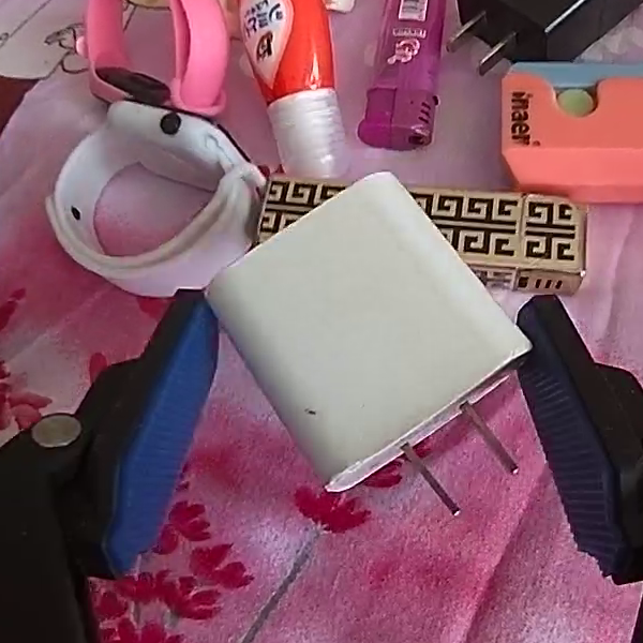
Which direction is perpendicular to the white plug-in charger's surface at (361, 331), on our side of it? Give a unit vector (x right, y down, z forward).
[-0.20, -0.25, -0.95]
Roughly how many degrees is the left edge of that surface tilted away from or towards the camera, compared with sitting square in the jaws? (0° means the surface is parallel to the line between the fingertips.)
Away by 9 degrees
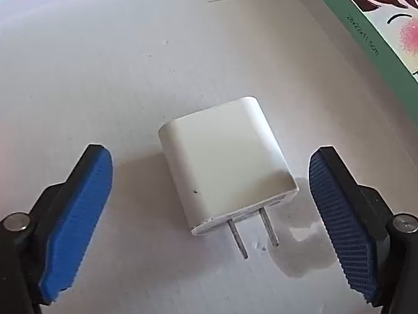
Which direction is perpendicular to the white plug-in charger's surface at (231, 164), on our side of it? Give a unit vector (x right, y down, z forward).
[0.02, -0.34, -0.94]
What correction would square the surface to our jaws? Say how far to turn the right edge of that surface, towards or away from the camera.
Turn it towards the camera by 1 degree
